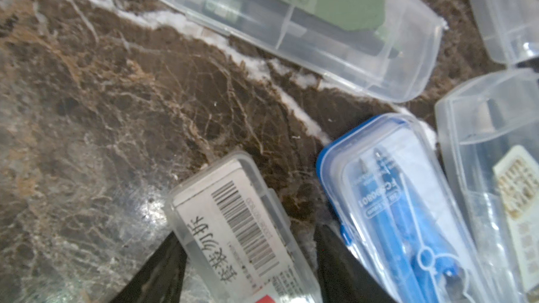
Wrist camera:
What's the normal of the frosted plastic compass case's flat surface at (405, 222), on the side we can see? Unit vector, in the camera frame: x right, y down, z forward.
(0.21, 0.16, -0.96)
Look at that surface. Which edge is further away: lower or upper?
lower
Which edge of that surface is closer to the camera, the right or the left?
left
